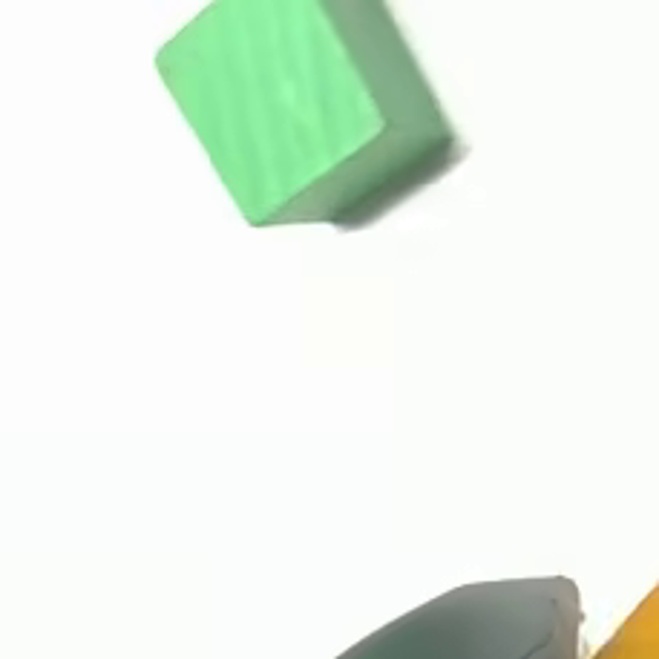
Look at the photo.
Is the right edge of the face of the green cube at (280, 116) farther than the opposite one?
No.
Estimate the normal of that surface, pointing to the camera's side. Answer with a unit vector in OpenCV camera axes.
(-0.44, 0.12, -0.89)
